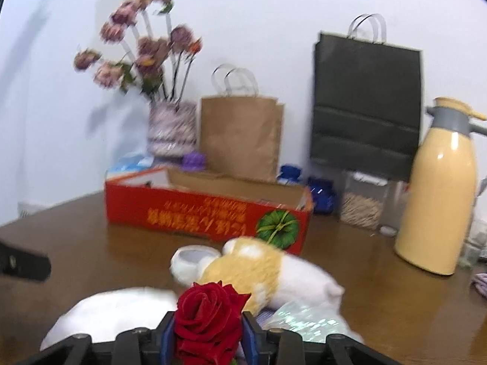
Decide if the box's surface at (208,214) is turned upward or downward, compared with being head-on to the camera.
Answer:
down
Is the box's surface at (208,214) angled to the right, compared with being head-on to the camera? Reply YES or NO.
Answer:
NO
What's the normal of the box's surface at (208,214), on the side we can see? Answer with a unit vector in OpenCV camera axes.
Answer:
[-0.20, 0.18, -0.96]
